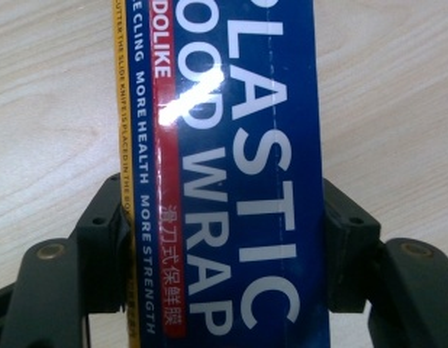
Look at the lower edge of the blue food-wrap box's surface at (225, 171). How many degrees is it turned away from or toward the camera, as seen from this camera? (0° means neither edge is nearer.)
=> toward the camera by 4°
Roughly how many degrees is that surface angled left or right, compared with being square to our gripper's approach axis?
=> right by 7°
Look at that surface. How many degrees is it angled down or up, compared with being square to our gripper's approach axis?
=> up by 21°
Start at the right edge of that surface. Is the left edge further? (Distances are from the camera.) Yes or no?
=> no
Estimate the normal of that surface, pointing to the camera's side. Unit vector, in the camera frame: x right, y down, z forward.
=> [0.23, -0.07, -0.97]
